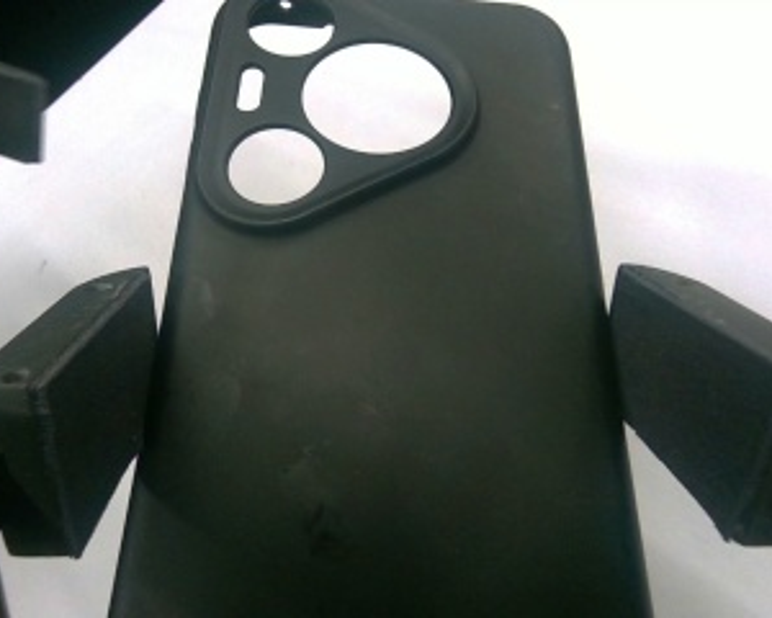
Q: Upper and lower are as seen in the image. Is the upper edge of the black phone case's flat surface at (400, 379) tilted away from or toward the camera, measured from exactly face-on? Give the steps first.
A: Normal (right, down, forward): [0.06, -0.39, -0.92]
Result: Away from the camera
